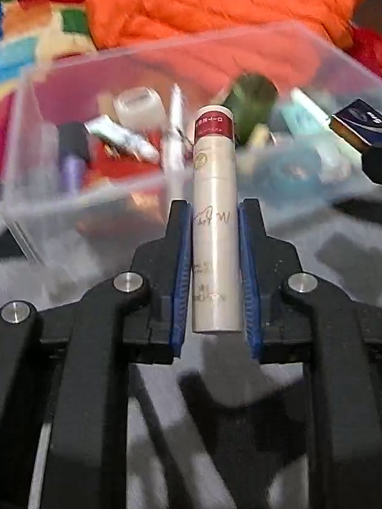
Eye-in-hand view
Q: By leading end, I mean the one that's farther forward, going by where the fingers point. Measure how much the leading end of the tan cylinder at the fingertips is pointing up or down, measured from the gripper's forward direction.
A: Up by 36 degrees
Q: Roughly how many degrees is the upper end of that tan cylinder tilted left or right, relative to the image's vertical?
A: Left by 1 degree
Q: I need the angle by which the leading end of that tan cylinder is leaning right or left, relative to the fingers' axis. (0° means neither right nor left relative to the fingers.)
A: Left by 1 degree
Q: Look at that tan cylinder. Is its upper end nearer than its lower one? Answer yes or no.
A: No
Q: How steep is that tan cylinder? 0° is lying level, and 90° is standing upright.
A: 14 degrees
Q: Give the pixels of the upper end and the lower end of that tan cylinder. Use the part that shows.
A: (214, 105) and (216, 332)
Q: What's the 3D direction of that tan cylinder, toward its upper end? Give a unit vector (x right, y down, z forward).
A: (0.02, -0.95, 0.30)
